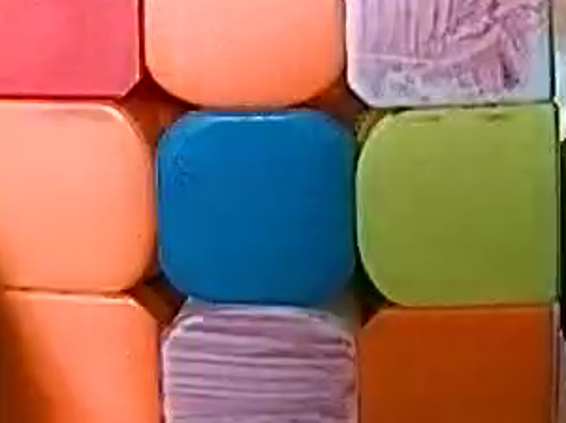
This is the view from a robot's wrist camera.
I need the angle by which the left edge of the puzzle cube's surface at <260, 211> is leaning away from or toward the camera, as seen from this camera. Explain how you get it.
Normal (right, down, forward): x=-0.10, y=0.23, z=-0.97
Result: 7 deg away from the camera
